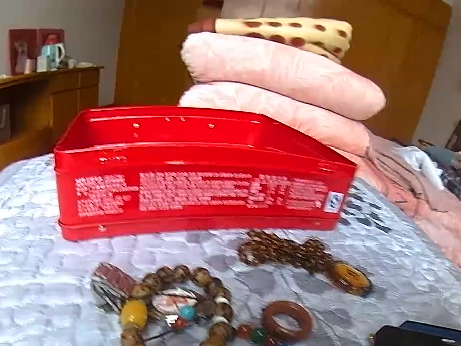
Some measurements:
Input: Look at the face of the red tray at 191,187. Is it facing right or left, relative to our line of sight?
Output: right
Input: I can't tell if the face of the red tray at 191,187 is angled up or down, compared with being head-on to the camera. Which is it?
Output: down
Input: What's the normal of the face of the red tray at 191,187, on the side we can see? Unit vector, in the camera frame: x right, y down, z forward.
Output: x=0.32, y=0.34, z=-0.88
